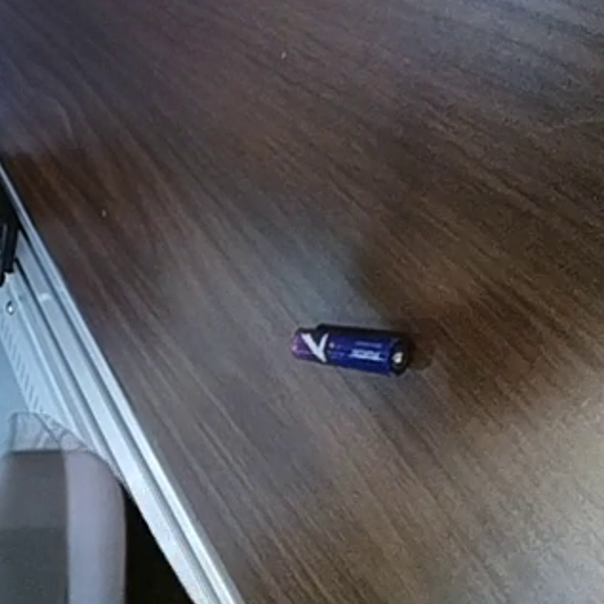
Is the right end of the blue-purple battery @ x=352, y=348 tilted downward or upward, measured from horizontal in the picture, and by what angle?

9 degrees down

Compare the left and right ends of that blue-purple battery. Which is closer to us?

right

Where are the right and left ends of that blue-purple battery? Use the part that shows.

x=412, y=357 and x=292, y=339

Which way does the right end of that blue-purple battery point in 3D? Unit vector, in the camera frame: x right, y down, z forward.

x=0.70, y=0.08, z=-0.71

